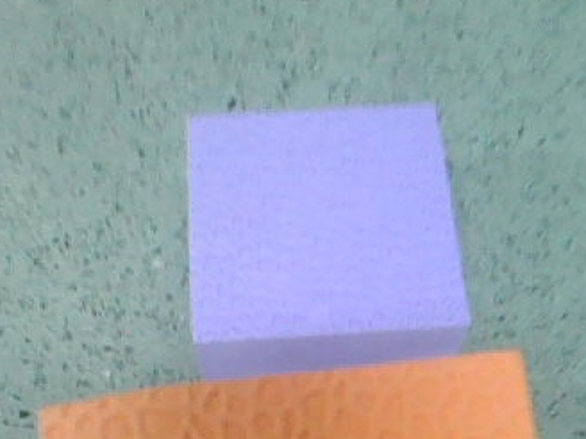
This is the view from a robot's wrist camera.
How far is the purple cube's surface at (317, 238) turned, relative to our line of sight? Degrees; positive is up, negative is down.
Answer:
33
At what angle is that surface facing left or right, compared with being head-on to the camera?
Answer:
2° right
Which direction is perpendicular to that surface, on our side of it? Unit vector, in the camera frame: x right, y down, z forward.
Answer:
[0.01, -0.56, -0.83]
